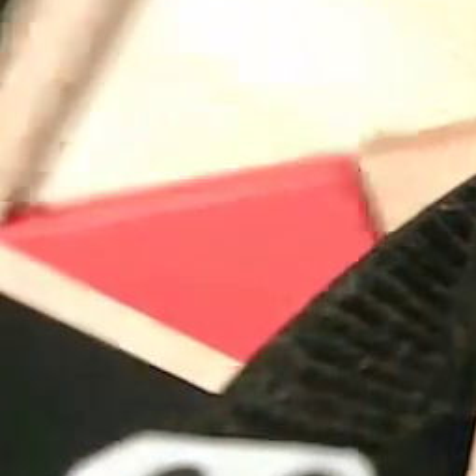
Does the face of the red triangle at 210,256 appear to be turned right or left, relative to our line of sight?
left

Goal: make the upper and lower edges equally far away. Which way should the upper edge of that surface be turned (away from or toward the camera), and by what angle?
turn it away from the camera by 35°

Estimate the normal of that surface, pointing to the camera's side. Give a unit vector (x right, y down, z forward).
x=-0.28, y=0.53, z=-0.80

